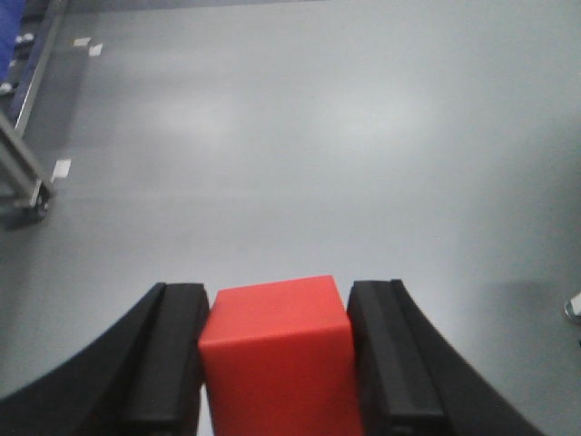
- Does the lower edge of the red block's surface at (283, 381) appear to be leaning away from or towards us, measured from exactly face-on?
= away from us
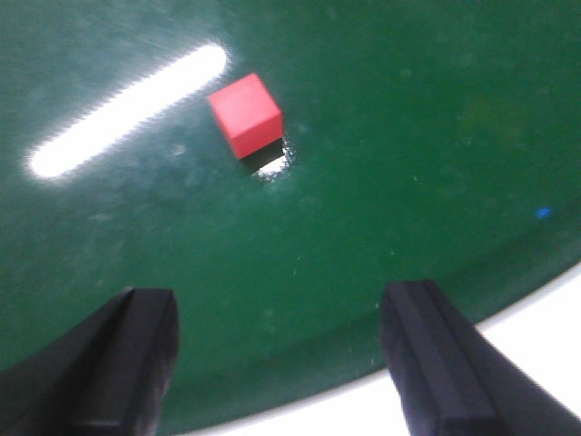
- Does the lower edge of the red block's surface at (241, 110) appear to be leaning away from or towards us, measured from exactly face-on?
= towards us
